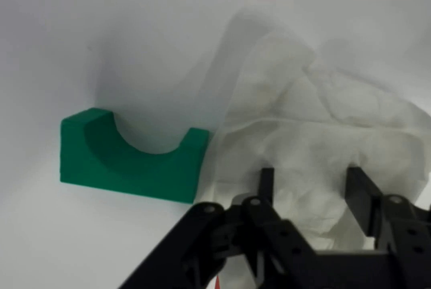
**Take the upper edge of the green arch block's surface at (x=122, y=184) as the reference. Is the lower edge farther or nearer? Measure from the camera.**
farther

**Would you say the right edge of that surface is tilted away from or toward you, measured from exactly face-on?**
toward

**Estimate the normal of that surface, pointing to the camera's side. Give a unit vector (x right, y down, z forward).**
(-0.07, 0.22, -0.97)

